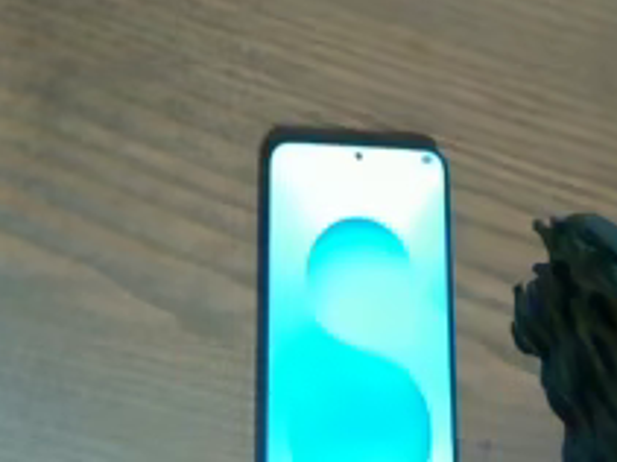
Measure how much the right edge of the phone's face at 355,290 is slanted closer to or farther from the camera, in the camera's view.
Farther from the camera by 24°.

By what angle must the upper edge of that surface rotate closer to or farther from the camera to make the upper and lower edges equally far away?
Turn it farther from the camera by 5°.

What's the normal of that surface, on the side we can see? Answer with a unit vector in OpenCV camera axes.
x=0.37, y=0.02, z=-0.93

